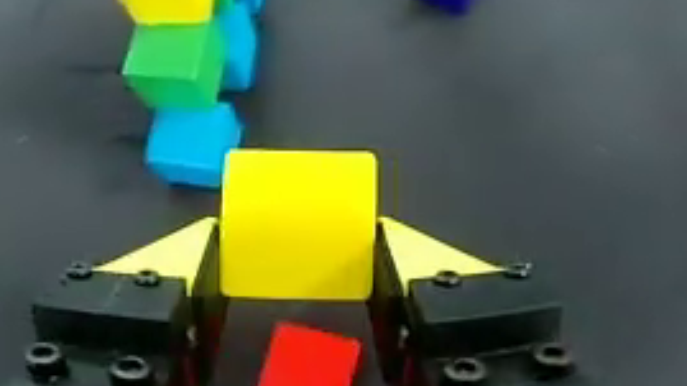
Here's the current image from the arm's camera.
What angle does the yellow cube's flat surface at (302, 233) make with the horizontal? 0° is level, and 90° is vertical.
18 deg
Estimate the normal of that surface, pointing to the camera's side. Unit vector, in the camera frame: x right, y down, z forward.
(0.12, 0.03, -0.99)
